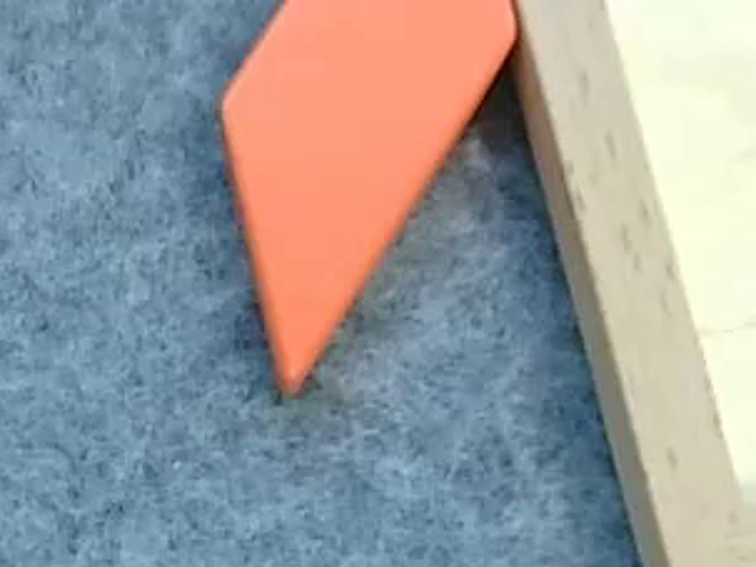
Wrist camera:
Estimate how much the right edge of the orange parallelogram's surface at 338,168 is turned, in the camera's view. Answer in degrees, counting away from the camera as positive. 3
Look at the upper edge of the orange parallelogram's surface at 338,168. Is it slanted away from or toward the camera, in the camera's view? away
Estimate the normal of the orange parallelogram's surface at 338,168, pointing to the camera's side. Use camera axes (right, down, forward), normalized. (0.09, -0.34, -0.94)
